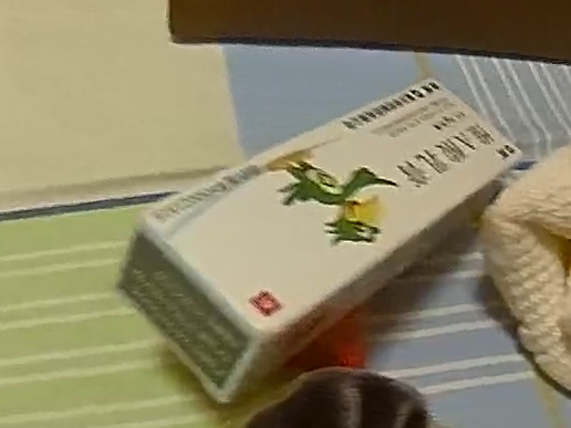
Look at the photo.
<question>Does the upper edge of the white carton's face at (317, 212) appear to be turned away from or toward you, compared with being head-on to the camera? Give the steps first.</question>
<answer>Normal (right, down, forward): (0.35, -0.68, -0.65)
Result: away</answer>
